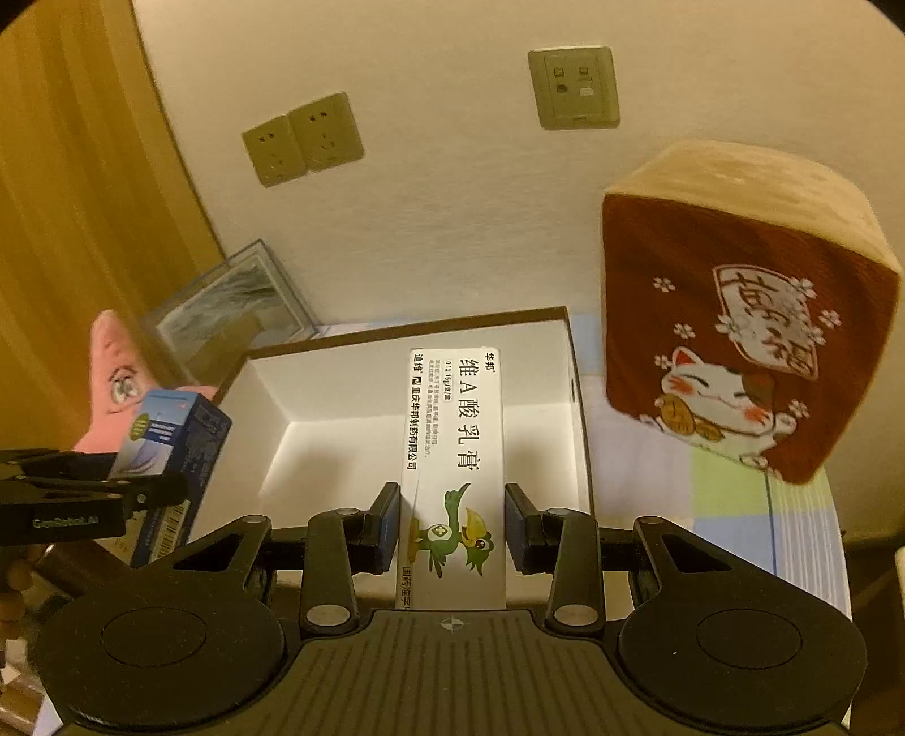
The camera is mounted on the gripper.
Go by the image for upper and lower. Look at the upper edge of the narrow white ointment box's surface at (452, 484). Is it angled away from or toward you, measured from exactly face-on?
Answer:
Away
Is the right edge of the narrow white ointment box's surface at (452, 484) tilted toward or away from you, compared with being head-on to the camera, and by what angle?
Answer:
Toward by 5°
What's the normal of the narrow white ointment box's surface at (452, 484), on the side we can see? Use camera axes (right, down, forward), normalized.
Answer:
(-0.09, -0.53, -0.84)
